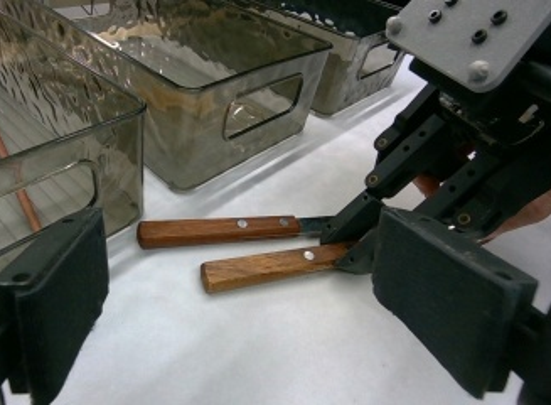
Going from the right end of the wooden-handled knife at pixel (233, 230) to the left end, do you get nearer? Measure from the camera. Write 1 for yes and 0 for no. 1
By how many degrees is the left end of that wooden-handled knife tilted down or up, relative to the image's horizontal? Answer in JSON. {"direction": "down", "degrees": 3}
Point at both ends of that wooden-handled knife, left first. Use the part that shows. (137, 235) and (331, 224)
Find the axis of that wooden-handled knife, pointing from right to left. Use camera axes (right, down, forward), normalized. x=-0.92, y=0.04, z=-0.40
